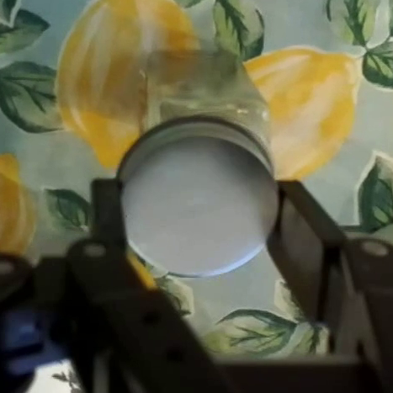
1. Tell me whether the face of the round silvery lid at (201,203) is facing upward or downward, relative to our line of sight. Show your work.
Normal (right, down, forward): x=0.06, y=0.24, z=-0.97
Result: Downward
